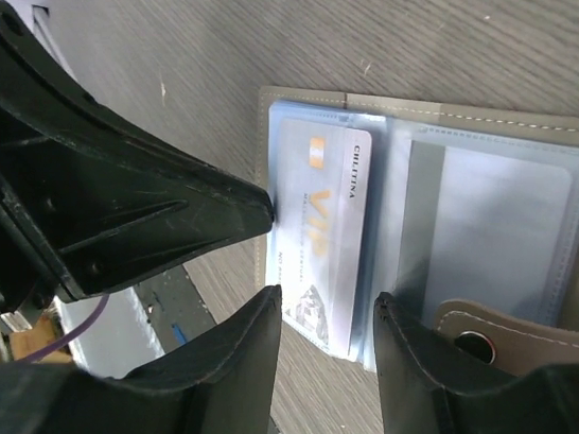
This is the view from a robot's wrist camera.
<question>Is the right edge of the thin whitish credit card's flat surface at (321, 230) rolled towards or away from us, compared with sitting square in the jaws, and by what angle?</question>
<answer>46 deg towards</answer>
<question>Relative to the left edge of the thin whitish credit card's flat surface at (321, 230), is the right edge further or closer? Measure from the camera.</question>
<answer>Closer</answer>
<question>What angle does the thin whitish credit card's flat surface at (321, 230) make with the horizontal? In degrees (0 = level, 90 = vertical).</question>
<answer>1 deg</answer>
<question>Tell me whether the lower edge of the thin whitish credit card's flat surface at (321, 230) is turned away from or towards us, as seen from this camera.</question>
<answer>Away</answer>
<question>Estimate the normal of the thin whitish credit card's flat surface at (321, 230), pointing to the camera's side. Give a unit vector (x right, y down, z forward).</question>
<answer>x=-0.79, y=0.12, z=-0.61</answer>
